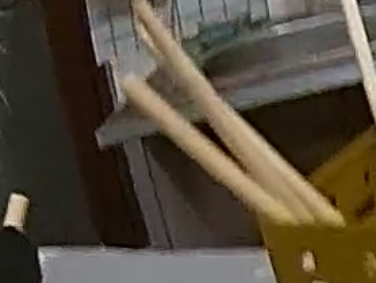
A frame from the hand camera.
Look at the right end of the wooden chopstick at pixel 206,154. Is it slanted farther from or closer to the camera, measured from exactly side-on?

Farther.

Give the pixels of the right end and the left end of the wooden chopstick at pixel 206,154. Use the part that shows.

293,229 and 122,78

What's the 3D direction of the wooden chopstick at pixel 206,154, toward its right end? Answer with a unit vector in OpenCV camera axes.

x=0.77, y=0.62, z=0.17

